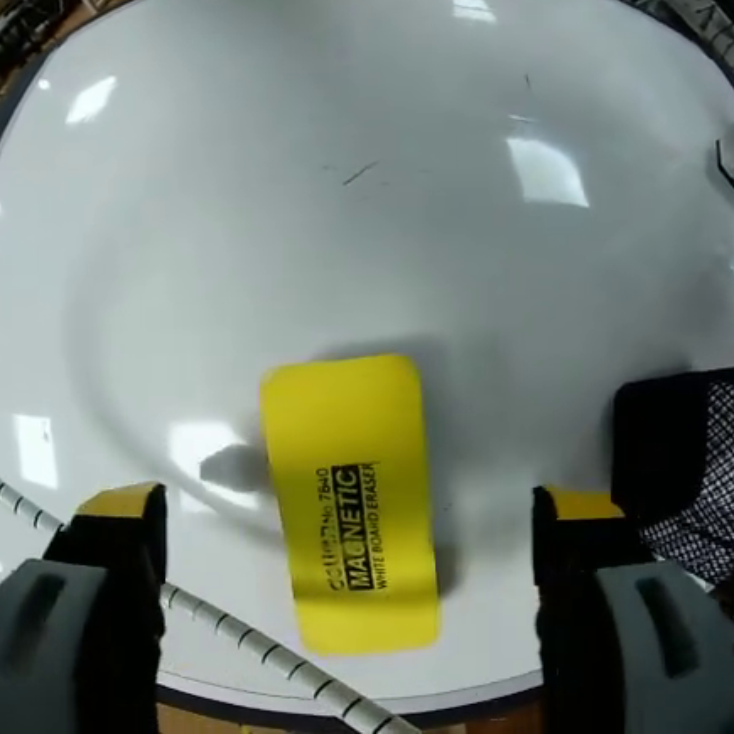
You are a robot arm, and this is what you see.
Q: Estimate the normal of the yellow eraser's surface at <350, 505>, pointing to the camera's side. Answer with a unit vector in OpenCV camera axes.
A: x=-0.02, y=-0.06, z=-1.00
